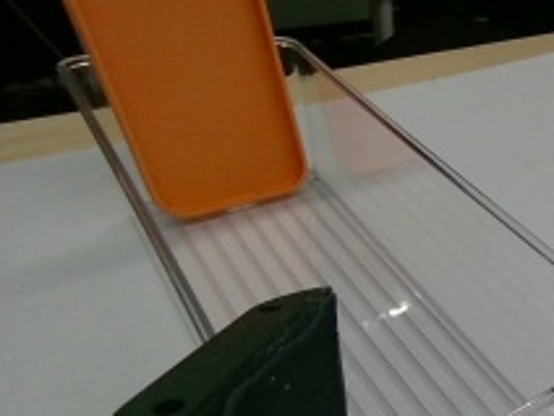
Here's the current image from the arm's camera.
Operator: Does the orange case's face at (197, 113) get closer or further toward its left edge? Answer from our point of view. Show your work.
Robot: Normal (right, down, forward): x=0.26, y=0.20, z=-0.94
Result: Closer
